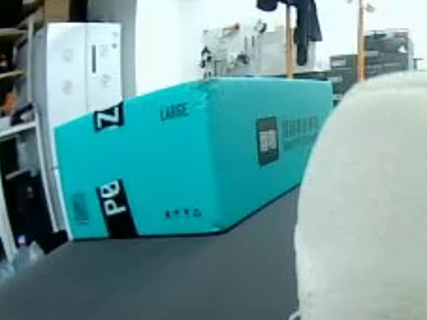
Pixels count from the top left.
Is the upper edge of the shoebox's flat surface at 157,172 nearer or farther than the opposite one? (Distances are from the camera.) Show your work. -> Normal (right, down, forward): [-0.53, 0.18, -0.83]
Result: Nearer
